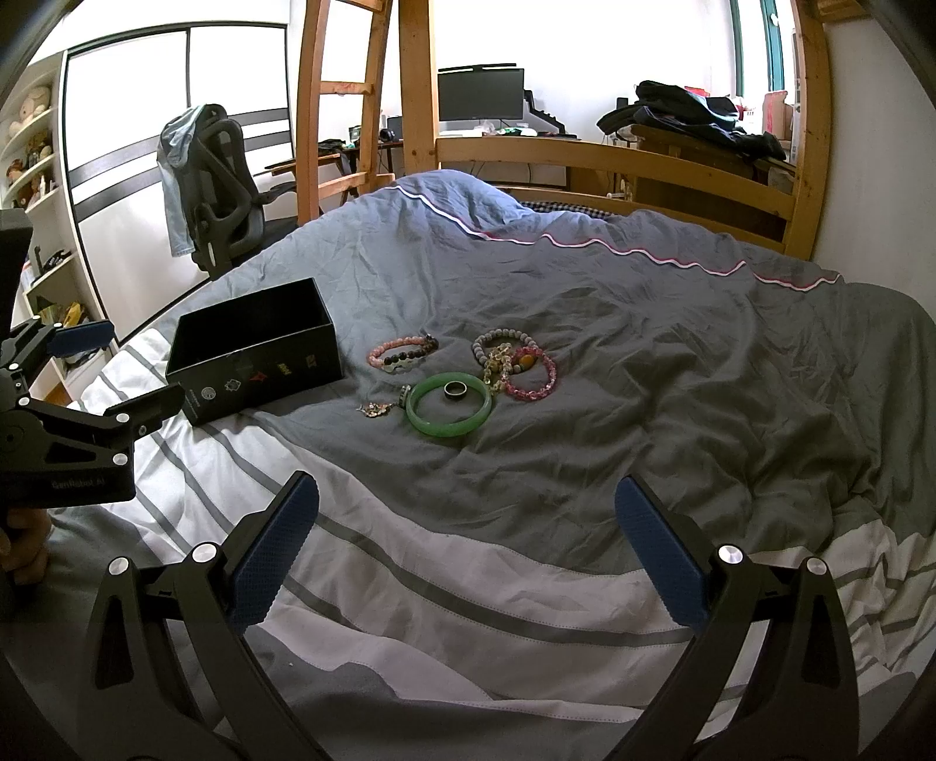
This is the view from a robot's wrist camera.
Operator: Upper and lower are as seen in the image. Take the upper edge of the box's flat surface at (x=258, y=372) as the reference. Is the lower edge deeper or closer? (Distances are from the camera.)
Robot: Deeper.
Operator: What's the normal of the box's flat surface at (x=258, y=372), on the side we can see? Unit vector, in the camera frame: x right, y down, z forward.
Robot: [0.50, 0.57, -0.65]
